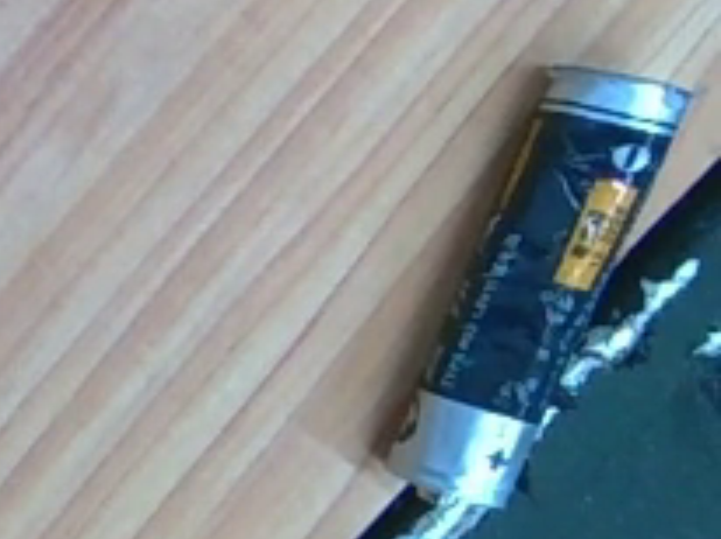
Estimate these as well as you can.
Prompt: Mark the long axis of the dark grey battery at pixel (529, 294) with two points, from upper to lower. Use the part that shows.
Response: (620, 74) and (442, 503)

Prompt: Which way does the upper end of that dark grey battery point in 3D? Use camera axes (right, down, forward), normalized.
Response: x=0.31, y=-0.95, z=-0.02

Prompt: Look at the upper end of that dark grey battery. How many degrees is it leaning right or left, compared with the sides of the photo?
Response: 23° right

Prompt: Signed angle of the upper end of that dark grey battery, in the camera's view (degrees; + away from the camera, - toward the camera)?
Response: -1

